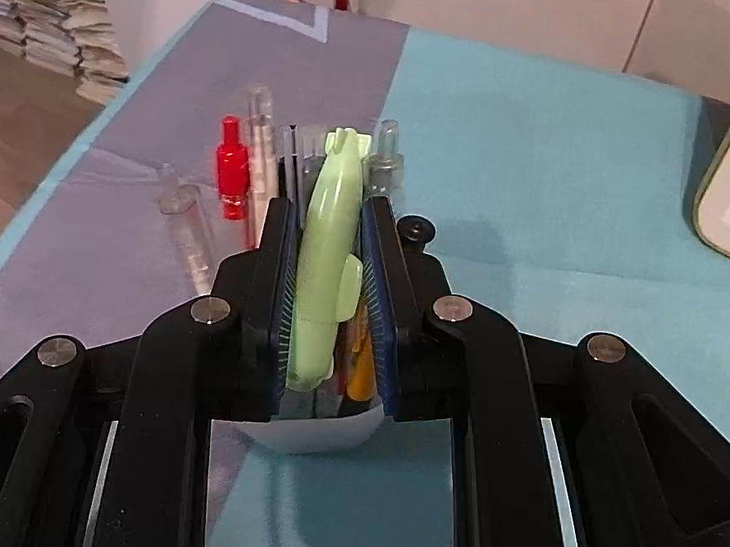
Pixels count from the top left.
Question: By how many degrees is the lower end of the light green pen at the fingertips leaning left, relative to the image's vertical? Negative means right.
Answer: 9

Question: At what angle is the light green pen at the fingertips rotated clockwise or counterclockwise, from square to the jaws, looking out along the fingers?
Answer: 11° clockwise

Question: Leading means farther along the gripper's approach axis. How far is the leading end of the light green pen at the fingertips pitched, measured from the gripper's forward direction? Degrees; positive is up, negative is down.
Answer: 56

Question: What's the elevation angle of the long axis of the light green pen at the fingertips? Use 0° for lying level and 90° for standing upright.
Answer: 28°

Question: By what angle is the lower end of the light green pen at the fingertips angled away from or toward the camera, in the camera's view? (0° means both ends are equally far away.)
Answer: 1° away from the camera

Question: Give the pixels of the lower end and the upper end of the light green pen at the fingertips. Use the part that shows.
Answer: (306,392) and (349,128)

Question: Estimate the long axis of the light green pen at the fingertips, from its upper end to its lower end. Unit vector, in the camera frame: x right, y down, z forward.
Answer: x=-0.14, y=0.99, z=0.03

